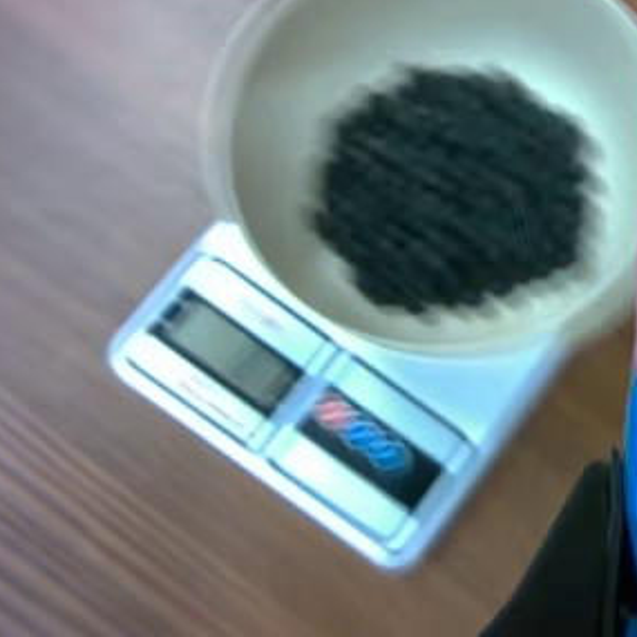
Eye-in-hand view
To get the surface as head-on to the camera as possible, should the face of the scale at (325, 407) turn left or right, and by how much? Turn it 15° right.
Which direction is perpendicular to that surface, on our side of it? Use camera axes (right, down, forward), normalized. [-0.27, -0.08, -0.96]
